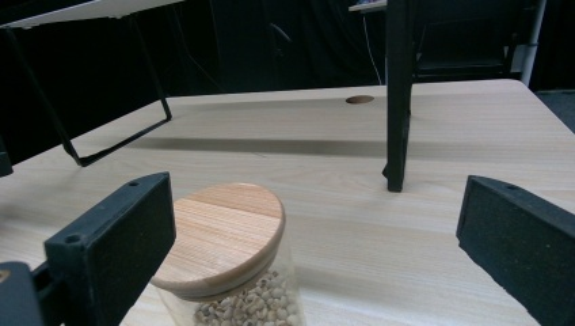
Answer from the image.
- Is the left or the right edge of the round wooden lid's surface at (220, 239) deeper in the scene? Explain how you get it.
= Normal (right, down, forward): [-0.17, -0.87, -0.47]
Result: The left edge
